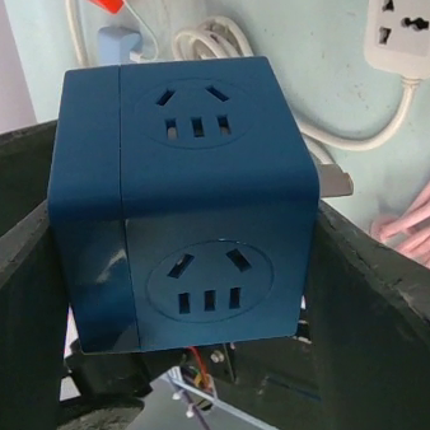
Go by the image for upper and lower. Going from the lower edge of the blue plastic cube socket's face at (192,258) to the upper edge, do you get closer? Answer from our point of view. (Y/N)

Y

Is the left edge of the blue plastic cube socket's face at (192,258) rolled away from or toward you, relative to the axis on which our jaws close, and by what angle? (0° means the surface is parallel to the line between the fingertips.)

Toward me by 6°

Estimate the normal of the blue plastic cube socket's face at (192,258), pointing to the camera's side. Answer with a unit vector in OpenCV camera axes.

[0.13, 0.67, -0.73]

